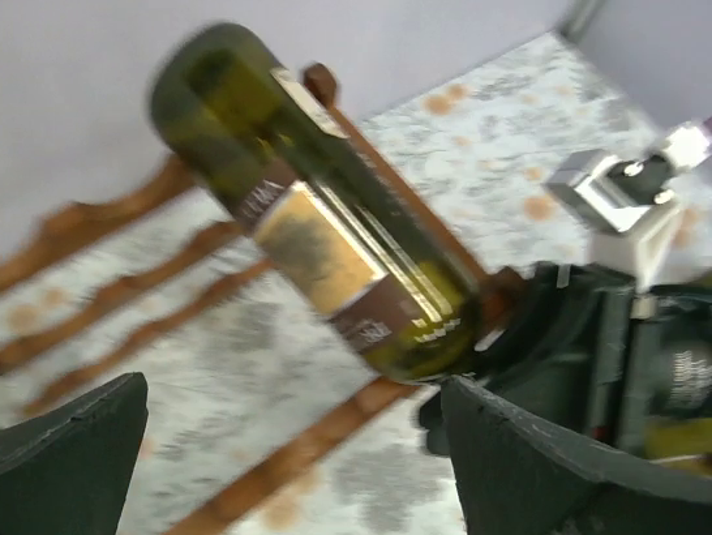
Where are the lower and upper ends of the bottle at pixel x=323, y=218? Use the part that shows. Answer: x=455, y=376 and x=180, y=47
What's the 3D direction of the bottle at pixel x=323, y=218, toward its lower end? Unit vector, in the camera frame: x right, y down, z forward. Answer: x=0.64, y=0.77, z=0.05
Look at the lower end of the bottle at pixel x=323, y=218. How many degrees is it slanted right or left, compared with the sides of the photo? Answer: 40° right
